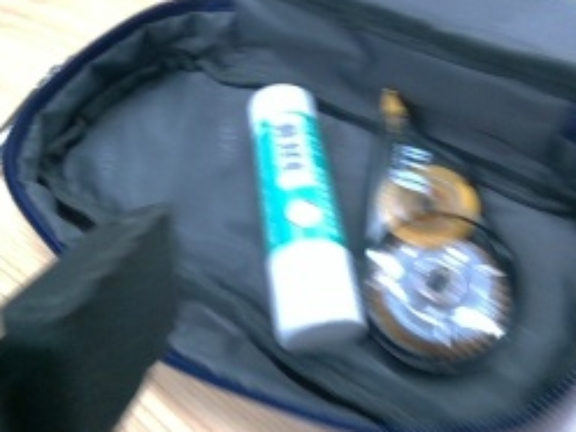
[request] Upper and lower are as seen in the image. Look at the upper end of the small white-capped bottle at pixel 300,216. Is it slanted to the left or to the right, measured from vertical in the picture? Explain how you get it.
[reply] Ends: upper 281,83; lower 320,351
Result: left
